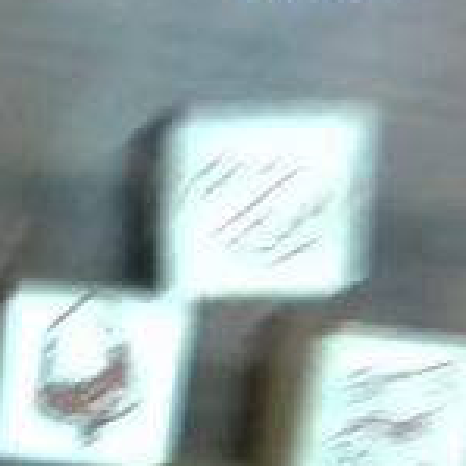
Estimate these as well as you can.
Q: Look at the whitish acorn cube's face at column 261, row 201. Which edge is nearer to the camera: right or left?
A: the left edge
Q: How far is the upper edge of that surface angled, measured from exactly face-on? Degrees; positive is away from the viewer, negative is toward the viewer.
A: -1
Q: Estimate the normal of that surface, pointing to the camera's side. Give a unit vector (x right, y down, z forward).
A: x=0.23, y=0.04, z=-0.97
